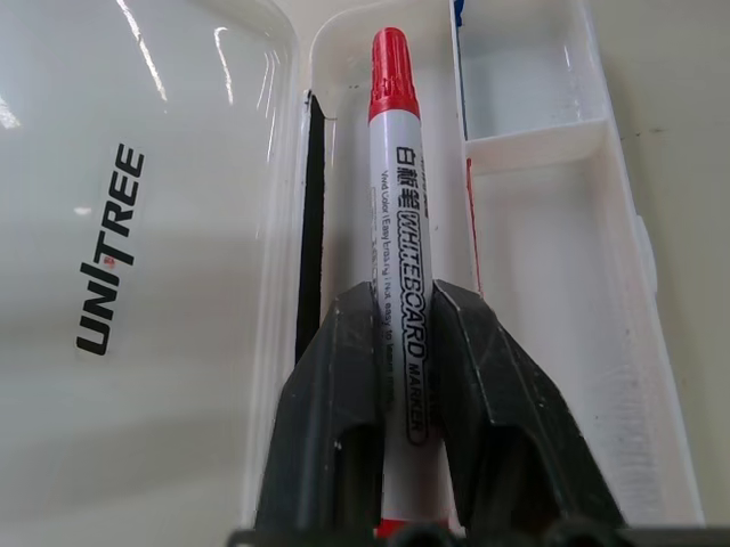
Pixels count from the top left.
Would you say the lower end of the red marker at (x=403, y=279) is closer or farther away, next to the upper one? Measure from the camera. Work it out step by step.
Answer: Ends: lower (x=416, y=533); upper (x=390, y=28)
Axis, upper to lower (right, down, forward): [0.02, 0.92, -0.38]
Result: Closer.
